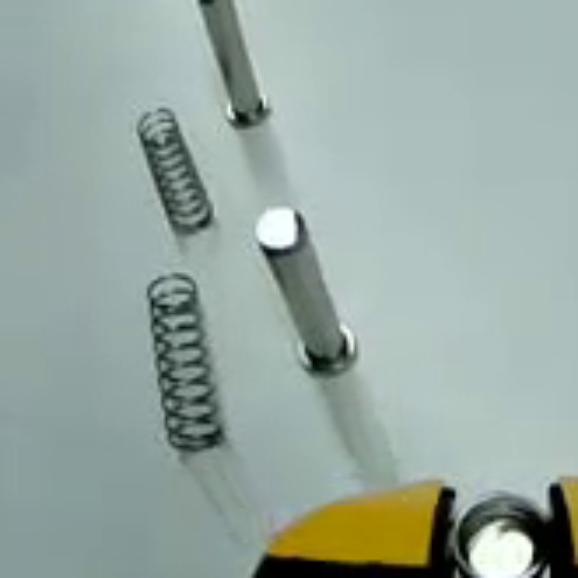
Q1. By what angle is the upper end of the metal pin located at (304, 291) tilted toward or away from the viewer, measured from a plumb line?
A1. 0 deg

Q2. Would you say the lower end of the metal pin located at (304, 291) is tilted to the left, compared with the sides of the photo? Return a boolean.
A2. false

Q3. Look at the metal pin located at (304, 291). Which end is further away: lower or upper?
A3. the lower end

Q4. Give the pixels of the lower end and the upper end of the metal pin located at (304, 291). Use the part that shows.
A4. (336, 372) and (273, 208)

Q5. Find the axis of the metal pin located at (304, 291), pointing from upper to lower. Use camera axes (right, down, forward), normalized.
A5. (0.22, 0.55, 0.81)

